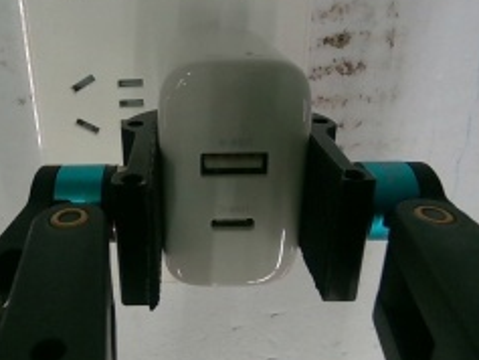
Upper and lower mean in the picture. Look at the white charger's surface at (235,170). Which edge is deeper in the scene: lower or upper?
lower
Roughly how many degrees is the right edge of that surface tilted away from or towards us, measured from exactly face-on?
away by 7°
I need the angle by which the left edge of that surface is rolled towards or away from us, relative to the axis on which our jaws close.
away by 1°
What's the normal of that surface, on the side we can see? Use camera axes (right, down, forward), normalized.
x=0.12, y=0.37, z=-0.92
